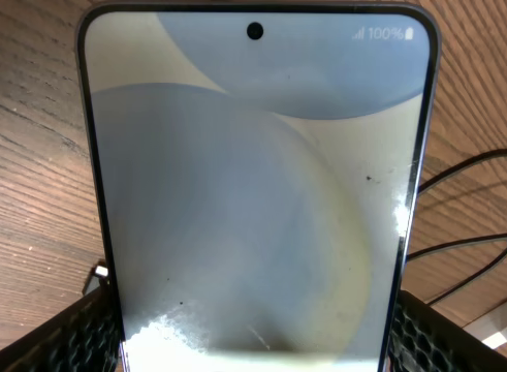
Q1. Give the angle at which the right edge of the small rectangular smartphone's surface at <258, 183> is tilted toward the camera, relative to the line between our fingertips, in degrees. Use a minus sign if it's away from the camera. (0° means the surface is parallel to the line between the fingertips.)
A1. 1

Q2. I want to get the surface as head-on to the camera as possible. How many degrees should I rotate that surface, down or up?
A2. Turn it up by 18°

